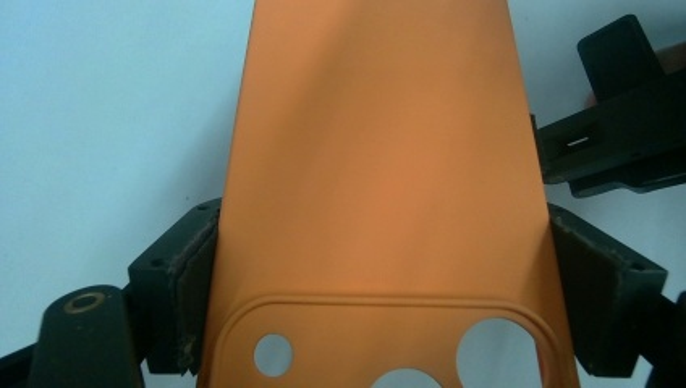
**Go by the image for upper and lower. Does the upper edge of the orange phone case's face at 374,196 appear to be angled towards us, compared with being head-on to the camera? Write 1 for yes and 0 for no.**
0

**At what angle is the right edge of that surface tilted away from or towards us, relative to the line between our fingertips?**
1° away

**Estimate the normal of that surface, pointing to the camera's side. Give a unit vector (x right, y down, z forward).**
(0.01, -0.31, -0.95)

